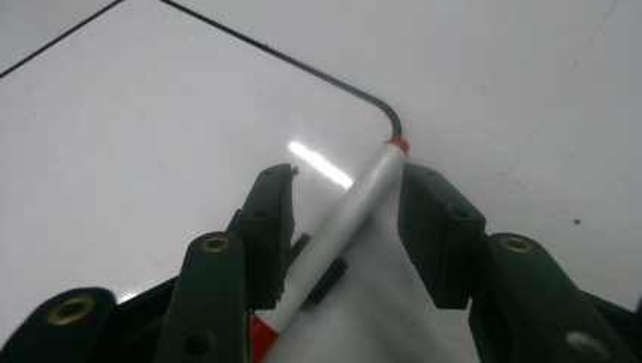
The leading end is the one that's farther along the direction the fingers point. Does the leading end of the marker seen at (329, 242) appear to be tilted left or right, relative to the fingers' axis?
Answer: Right.
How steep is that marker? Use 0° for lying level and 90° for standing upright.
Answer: 1 degree.
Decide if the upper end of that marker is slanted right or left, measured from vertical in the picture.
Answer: Right.
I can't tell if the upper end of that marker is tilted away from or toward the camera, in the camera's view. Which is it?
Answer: Away from the camera.
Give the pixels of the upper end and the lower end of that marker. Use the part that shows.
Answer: (403, 139) and (248, 356)
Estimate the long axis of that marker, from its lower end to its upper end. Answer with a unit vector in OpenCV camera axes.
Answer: [0.58, -0.73, 0.38]
